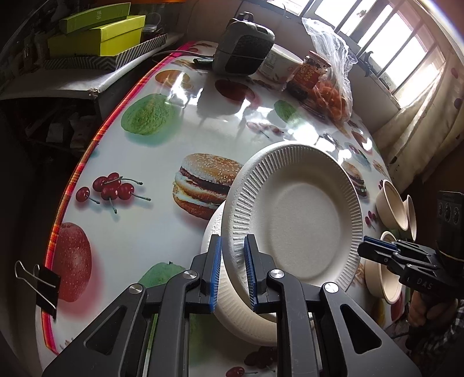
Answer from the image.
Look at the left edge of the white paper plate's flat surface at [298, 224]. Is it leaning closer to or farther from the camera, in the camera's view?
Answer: closer
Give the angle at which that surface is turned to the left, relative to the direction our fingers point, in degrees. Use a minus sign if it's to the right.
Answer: -21
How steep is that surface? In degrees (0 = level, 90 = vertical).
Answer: 11°
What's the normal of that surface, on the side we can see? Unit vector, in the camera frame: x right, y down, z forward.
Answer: [0.34, -0.27, -0.90]
